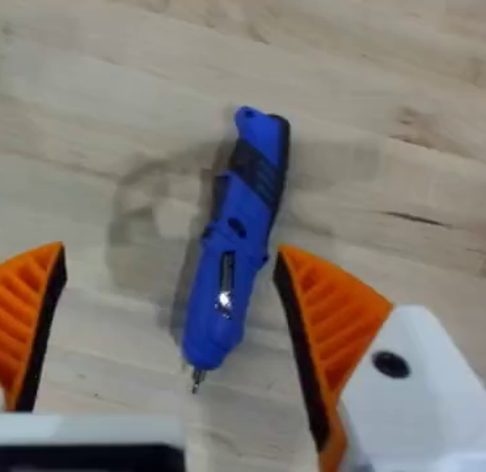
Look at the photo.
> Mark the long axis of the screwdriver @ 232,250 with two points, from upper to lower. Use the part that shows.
271,111 and 194,390
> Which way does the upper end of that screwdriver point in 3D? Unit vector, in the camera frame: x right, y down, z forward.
[0.26, -0.96, -0.02]
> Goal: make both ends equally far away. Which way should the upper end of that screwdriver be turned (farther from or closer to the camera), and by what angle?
turn it 3 degrees farther from the camera
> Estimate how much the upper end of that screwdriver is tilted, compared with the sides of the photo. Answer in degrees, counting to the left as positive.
-15
